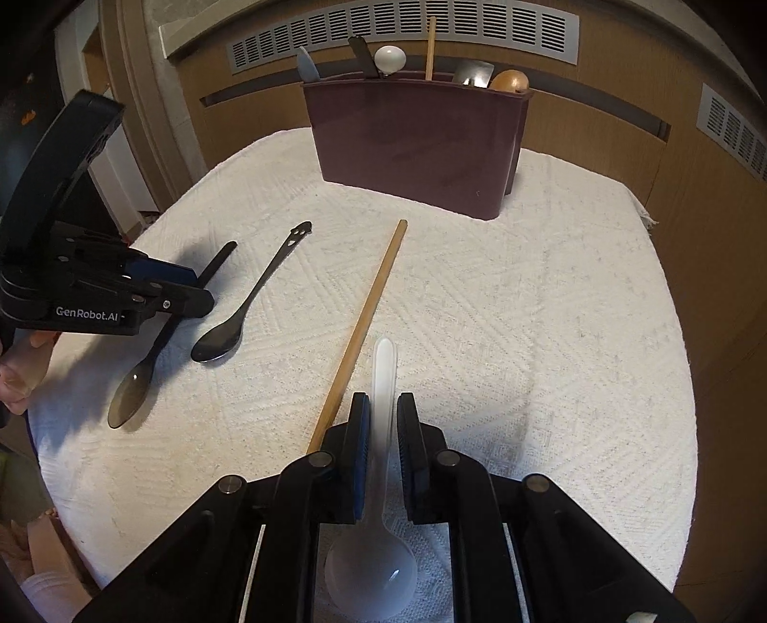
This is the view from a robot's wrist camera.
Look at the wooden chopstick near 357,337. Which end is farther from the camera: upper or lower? Upper.
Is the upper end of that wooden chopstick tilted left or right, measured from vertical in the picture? Right.
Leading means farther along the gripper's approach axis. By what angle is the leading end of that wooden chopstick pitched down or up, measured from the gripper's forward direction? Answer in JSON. {"direction": "up", "degrees": 40}
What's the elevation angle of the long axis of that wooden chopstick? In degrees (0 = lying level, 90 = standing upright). 0°.
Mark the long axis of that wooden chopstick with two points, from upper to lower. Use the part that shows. 405,219 and 312,455
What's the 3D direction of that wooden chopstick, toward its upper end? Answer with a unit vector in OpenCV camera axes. x=0.27, y=-0.76, z=0.59
